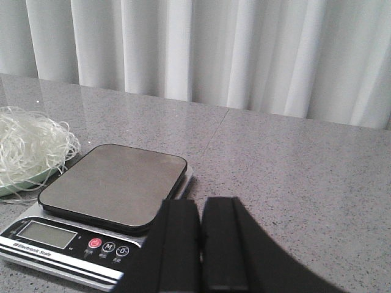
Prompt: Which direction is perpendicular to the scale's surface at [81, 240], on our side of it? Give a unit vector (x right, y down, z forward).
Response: (0.02, -0.81, -0.58)

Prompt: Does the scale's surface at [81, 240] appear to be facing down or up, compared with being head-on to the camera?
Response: up

